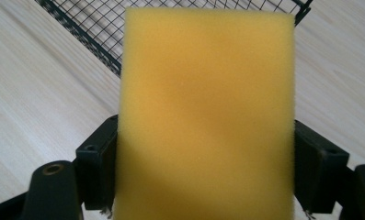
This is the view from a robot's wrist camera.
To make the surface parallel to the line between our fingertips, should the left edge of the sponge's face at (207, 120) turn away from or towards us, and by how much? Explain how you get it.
Normal (right, down, forward): (0.01, 0.01, -1.00)
Line between the fingertips: (1.00, 0.01, 0.02)
Result: Turn it 1° towards us.

